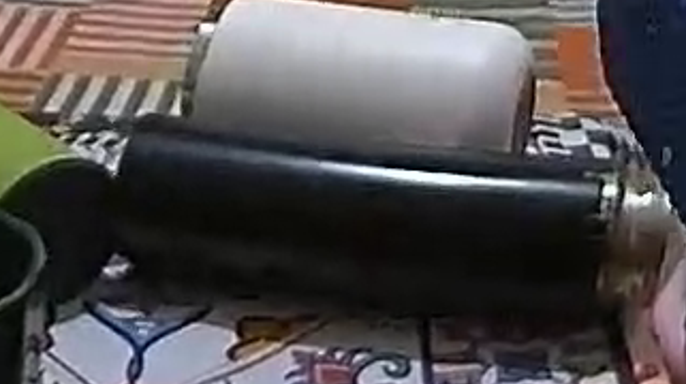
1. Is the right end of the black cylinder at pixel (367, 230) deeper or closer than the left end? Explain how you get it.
Ends: right (623, 248); left (110, 195)
Axis, left to right (right, down, forward): (0.98, 0.13, -0.16)
Result: Closer.
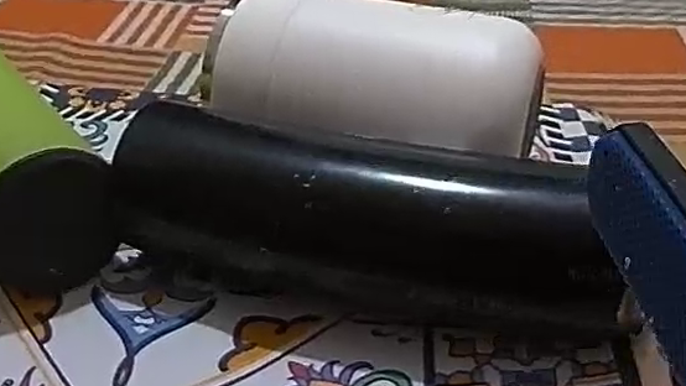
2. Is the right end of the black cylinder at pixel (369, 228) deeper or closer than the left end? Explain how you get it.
Ends: right (630, 269); left (111, 163)
Axis, left to right (right, down, forward): (0.96, 0.21, -0.21)
Result: Closer.
